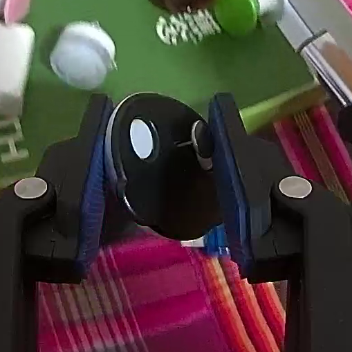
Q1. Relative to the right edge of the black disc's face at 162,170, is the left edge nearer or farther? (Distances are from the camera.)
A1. Nearer

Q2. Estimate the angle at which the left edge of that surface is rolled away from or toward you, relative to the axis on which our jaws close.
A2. Toward me by 34°

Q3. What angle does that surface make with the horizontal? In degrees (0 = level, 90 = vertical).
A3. 26°

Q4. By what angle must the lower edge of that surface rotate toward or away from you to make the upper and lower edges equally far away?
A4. Turn it away from me by 4°

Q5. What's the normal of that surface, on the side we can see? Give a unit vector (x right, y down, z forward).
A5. x=0.60, y=-0.05, z=-0.80

